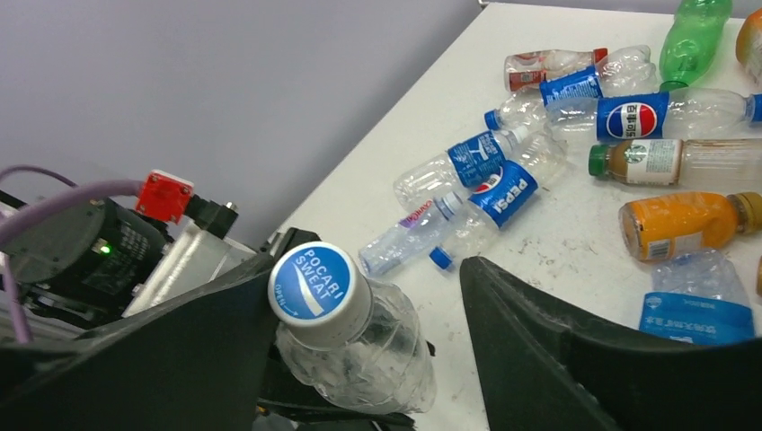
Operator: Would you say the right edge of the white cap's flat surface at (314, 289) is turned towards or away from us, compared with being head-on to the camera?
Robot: Towards.
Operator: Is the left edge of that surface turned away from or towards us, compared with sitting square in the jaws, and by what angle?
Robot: 8° away.
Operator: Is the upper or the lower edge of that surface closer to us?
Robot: Lower.
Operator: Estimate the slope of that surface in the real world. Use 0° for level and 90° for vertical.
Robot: 24°.
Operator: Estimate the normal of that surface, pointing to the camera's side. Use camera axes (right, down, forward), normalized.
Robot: [-0.12, -0.41, -0.90]
